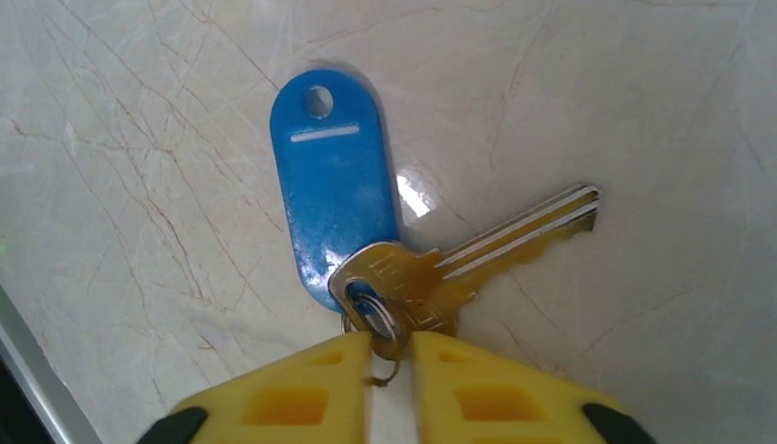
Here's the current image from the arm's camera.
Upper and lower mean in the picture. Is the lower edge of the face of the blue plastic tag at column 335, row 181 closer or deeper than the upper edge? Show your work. Normal (right, down, forward): (-0.32, 0.26, -0.91)
Result: Deeper
